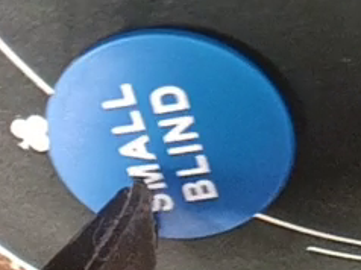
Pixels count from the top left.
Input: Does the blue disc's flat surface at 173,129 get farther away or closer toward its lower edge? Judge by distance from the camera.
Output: farther away
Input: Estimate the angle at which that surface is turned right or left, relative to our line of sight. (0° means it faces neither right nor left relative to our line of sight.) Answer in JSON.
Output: {"direction": "left", "degrees": 7}
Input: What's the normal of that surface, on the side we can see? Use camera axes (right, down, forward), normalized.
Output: [-0.10, 0.51, -0.85]
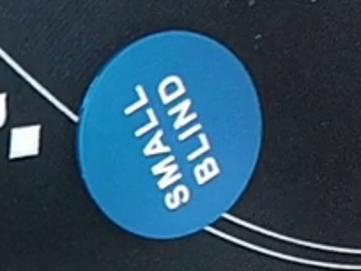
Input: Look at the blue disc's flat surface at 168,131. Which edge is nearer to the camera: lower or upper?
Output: upper
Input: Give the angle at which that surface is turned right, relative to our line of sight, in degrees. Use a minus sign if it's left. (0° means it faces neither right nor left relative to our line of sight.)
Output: 24
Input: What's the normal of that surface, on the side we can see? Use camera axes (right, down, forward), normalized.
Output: [0.42, 0.17, -0.89]
